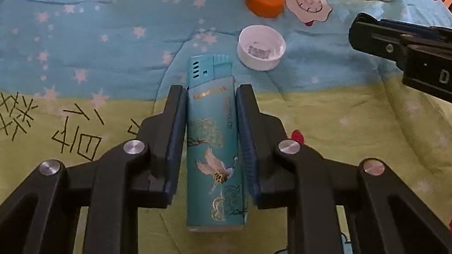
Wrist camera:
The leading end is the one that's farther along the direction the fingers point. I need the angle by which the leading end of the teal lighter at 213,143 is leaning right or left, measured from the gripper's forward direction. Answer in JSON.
{"direction": "left", "degrees": 1}
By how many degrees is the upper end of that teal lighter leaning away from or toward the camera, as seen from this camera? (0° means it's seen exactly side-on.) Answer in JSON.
{"direction": "away", "degrees": 17}
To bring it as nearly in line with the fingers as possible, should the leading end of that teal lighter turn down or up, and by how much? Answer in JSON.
{"turn": "down", "degrees": 34}
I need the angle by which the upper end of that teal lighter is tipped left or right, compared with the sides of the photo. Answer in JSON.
{"direction": "left", "degrees": 2}
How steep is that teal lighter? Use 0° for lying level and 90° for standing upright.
6°
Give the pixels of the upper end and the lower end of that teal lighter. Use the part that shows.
211,55 and 216,230
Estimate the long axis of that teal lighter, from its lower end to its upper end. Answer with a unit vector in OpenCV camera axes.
(-0.05, -0.95, 0.32)
